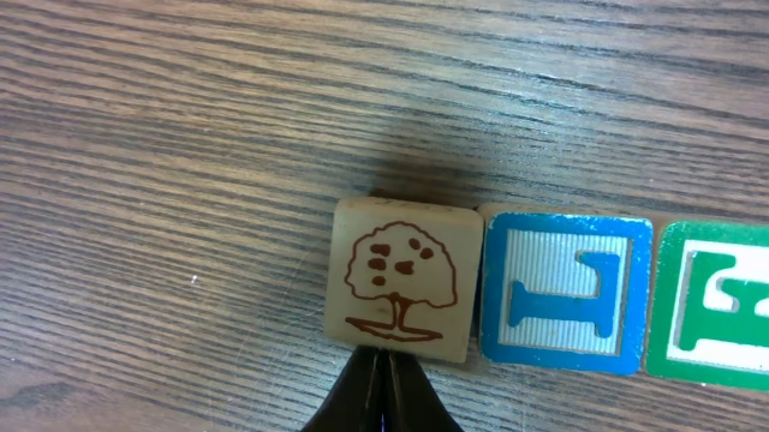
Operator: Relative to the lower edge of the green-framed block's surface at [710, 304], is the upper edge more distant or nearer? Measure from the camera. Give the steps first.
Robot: Normal (right, down, forward): x=-0.15, y=0.08, z=-0.98
Result: Nearer.
